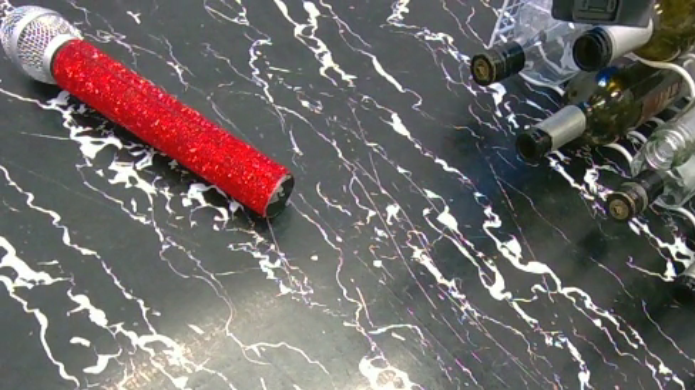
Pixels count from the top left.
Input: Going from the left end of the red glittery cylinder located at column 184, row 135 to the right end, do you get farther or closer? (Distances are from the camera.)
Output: Closer.
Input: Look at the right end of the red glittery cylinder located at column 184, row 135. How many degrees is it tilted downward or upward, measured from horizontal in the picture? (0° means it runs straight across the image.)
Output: Downward by 33 deg.
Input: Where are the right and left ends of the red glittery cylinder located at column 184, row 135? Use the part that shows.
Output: column 287, row 200 and column 56, row 53
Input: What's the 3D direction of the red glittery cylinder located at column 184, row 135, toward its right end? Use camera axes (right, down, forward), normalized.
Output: [0.82, 0.51, -0.27]
